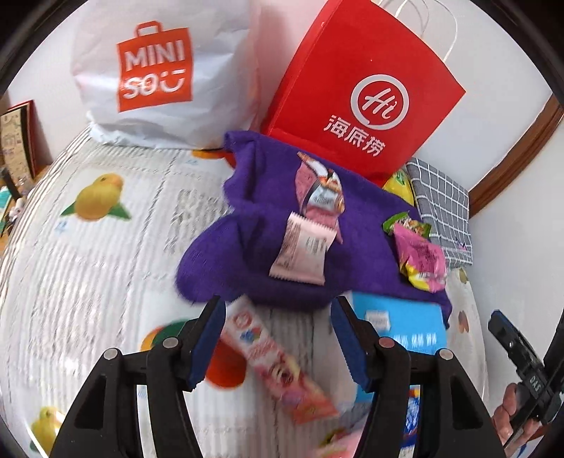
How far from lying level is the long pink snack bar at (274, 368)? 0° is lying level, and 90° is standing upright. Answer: 10°.
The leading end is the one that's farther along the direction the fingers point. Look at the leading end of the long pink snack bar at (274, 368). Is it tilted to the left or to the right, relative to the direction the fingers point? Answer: Left.
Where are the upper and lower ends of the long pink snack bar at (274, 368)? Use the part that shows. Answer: (227, 306) and (327, 424)
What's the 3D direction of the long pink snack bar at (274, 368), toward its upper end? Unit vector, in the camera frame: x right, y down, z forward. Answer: [-0.63, -0.67, 0.40]
